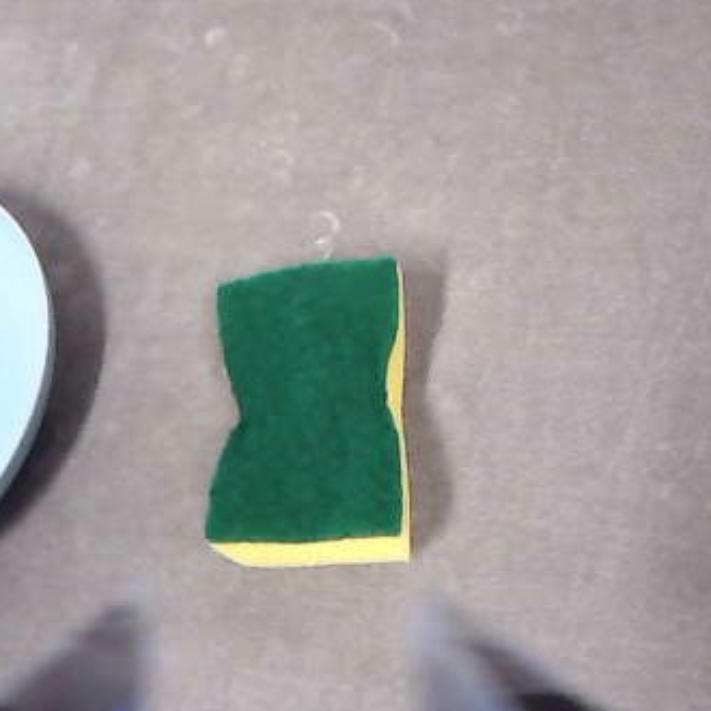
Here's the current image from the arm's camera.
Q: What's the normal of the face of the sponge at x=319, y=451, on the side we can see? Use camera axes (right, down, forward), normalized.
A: (-0.25, -0.37, -0.90)
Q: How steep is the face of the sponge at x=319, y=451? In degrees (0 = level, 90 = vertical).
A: 3 degrees
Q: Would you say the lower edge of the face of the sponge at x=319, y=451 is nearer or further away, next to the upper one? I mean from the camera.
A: nearer
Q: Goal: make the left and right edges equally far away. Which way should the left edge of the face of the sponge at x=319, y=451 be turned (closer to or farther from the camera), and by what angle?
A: turn it closer to the camera by 17 degrees
